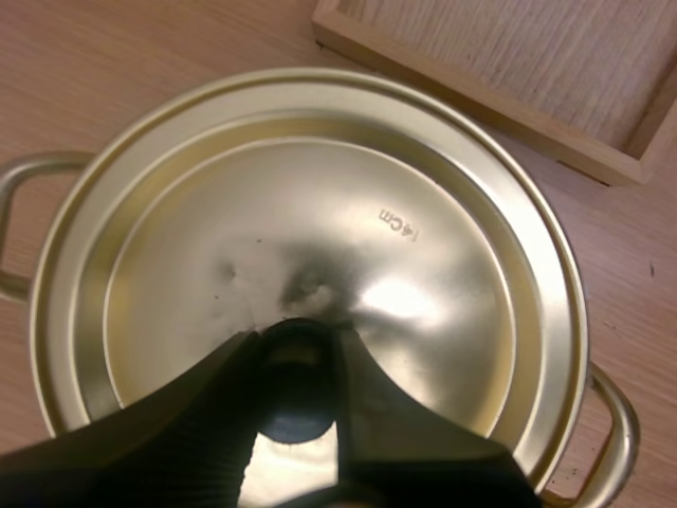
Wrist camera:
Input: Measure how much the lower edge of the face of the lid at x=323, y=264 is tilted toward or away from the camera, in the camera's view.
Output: 9° away from the camera
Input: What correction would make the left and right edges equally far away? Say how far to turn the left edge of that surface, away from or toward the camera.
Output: turn it 5° toward the camera
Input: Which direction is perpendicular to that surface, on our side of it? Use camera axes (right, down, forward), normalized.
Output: x=-0.04, y=0.13, z=-0.99
